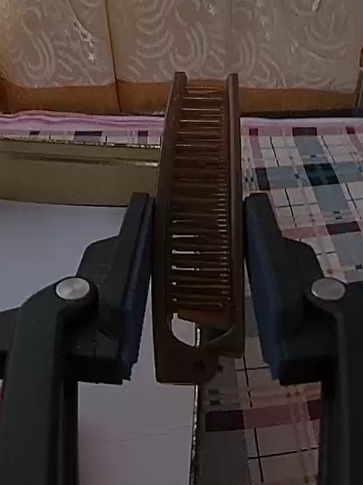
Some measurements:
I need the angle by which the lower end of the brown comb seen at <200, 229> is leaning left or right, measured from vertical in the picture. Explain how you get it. Ends: lower <194, 384>; upper <205, 73>
Result: Left by 2°
